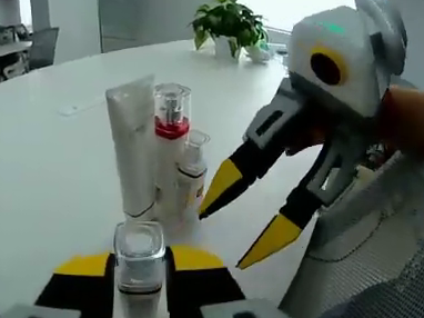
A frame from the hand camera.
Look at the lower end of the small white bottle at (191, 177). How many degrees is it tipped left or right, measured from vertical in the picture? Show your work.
Ends: lower (186, 223); upper (195, 130)
Result: Left by 5 degrees.

